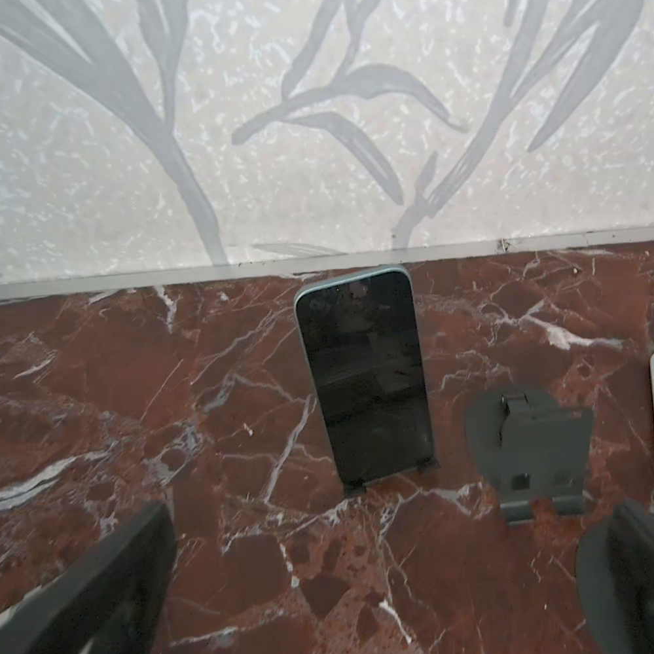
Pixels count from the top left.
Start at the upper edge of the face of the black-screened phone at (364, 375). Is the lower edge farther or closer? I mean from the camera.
Farther.
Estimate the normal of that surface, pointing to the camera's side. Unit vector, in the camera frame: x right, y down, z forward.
(0.09, 0.47, -0.88)
